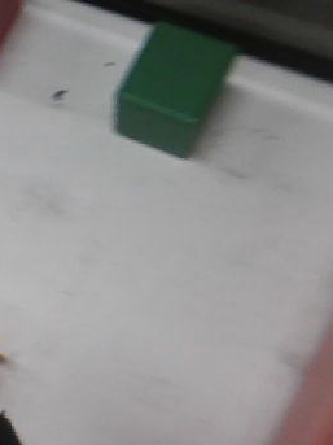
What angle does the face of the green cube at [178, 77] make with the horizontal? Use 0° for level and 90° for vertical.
4°
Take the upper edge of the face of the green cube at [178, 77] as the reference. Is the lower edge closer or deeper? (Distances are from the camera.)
closer
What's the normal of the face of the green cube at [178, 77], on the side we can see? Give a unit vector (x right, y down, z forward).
[0.03, -0.23, -0.97]
